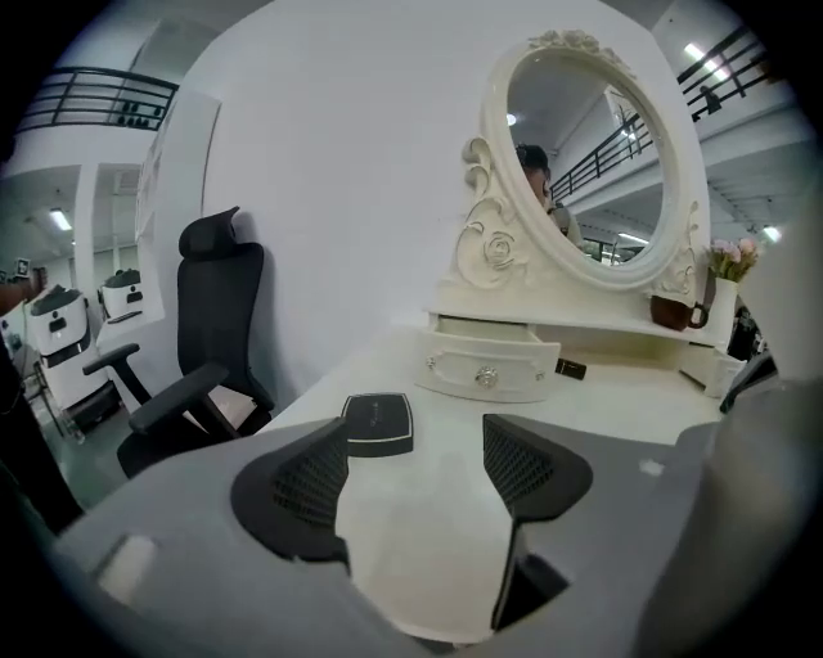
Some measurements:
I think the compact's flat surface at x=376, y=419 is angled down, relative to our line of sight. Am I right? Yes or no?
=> no
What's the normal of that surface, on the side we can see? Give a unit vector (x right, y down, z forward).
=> (0.02, -0.95, -0.32)
